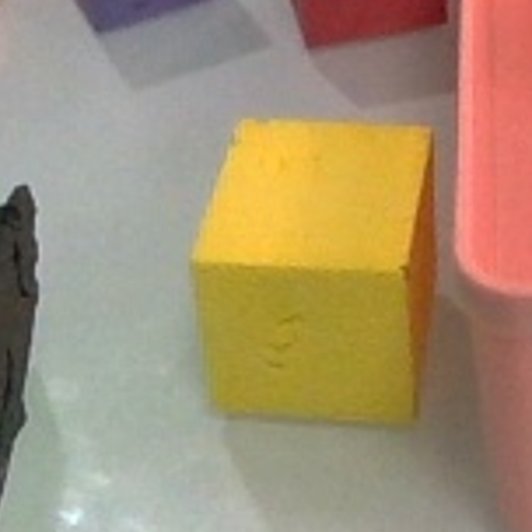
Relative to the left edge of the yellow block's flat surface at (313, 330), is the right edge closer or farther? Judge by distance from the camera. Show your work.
Normal (right, down, forward): [-0.23, 0.72, -0.66]
Result: Closer.
